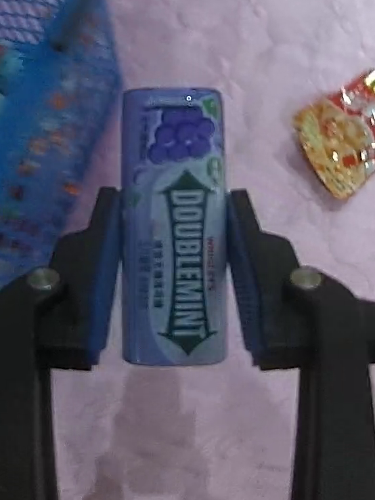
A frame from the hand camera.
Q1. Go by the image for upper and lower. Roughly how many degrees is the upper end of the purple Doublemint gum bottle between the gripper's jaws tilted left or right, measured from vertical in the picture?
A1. left by 1 degree

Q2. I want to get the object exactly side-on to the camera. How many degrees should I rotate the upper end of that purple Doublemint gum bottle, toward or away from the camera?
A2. turn it away from the camera by 3 degrees

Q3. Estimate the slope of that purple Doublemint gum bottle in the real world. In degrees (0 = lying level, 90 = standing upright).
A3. 14 degrees

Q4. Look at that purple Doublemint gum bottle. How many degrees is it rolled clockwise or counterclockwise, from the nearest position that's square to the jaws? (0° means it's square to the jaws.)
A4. counterclockwise by 1 degree

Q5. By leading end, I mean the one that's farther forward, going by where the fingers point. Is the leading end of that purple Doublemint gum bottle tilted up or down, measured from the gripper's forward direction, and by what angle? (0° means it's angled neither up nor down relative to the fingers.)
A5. up by 59 degrees

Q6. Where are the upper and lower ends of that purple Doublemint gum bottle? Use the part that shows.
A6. [172, 87] and [176, 367]

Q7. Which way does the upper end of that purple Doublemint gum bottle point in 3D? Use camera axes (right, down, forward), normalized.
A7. x=-0.01, y=-0.99, z=-0.10

